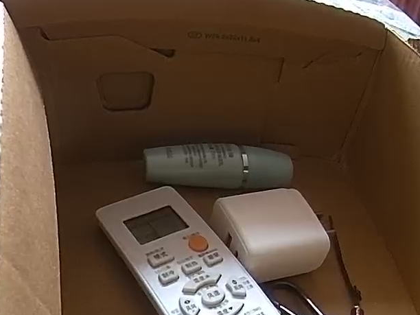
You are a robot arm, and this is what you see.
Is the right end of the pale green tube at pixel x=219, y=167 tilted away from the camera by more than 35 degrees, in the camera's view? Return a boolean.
false
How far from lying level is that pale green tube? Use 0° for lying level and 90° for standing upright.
4 degrees
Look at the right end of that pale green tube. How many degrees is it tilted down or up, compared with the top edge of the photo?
down by 2 degrees
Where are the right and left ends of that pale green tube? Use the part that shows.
x=293, y=172 and x=145, y=166
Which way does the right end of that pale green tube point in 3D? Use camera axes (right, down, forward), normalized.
(0.97, -0.01, 0.24)
